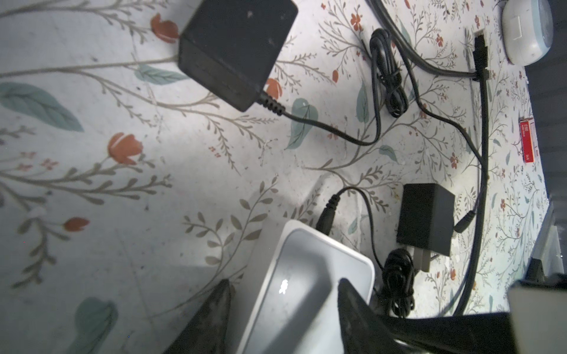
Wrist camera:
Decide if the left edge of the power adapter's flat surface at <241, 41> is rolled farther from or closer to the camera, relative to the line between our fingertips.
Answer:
Closer
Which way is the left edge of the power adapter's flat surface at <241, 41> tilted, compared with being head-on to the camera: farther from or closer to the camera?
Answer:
Closer
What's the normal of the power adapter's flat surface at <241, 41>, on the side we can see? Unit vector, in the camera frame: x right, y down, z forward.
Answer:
(0.47, -0.05, -0.88)
